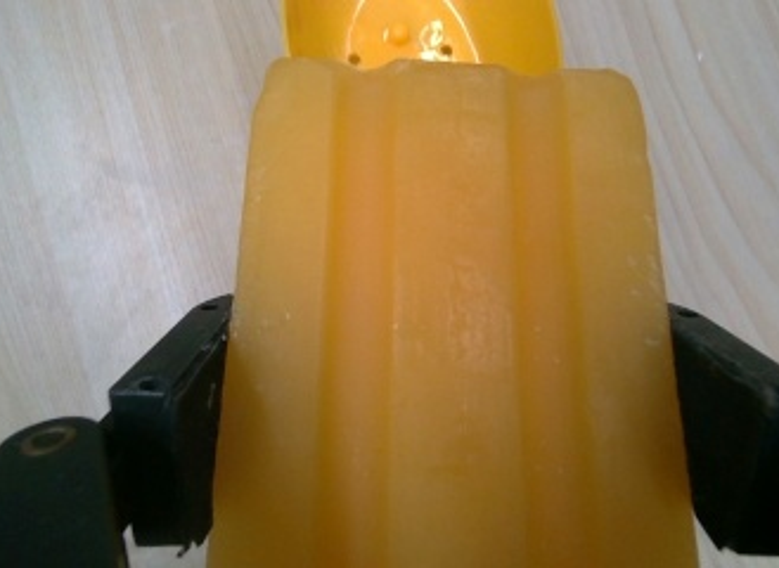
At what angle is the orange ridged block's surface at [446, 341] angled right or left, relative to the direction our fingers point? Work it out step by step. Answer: Normal (right, down, forward): x=0.02, y=-0.21, z=-0.98
Fingers: x=-0.01, y=-0.31, z=0.95
Result: 1 degree right
